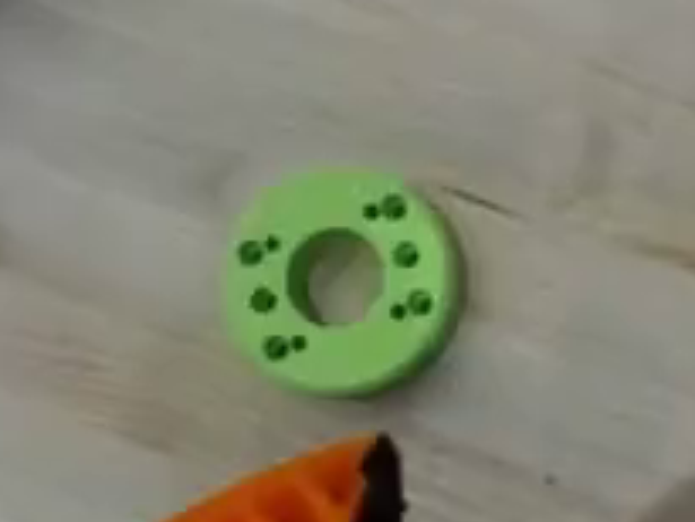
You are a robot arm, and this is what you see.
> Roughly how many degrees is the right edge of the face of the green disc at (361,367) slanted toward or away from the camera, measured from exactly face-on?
Toward by 17°.
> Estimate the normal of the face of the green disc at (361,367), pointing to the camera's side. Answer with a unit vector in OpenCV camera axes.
x=-0.30, y=-0.21, z=-0.93
